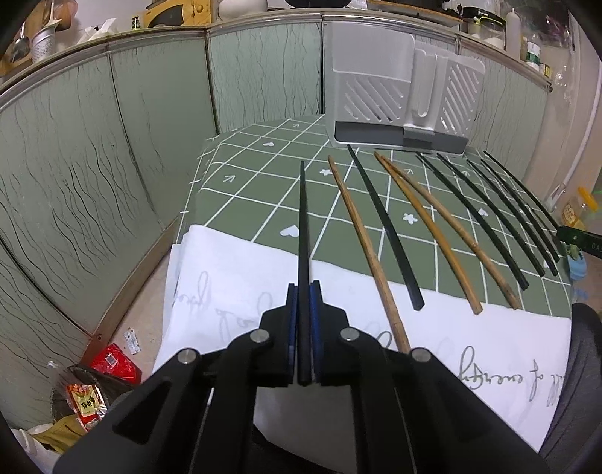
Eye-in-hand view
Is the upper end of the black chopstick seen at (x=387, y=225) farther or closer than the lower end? Farther.
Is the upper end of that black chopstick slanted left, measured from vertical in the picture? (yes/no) Yes.
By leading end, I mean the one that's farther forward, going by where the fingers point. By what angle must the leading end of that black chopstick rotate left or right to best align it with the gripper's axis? Turn it right by 4°.
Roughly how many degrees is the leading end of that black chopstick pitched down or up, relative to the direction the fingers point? Up by 31°.
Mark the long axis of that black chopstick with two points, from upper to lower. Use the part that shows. (x=347, y=145) and (x=419, y=309)
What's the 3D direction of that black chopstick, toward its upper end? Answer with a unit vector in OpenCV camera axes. [-0.06, -0.73, 0.68]
